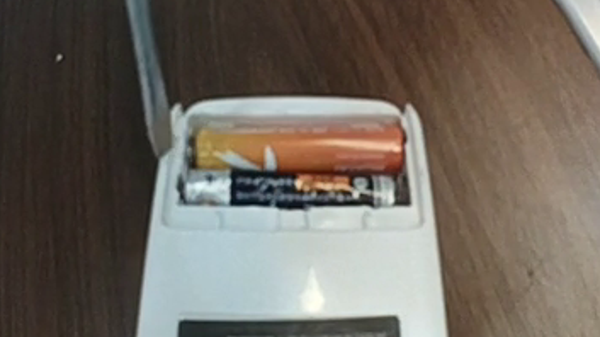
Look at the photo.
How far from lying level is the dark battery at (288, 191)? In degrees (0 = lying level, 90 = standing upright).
13°
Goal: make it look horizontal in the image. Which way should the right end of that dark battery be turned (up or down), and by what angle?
Turn it 1° up
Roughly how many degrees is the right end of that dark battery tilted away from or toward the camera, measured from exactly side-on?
1° toward
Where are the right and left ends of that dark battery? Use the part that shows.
(395, 191) and (182, 188)
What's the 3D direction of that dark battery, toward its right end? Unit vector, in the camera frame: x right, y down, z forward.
[1.00, 0.01, 0.00]
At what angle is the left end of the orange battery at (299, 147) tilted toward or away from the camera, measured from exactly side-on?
3° away
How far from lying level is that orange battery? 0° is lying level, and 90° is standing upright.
10°
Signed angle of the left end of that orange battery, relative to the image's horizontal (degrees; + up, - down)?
0
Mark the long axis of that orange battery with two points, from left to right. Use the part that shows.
(194, 146) and (403, 147)
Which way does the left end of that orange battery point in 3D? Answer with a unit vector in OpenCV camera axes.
[-1.00, 0.00, 0.05]
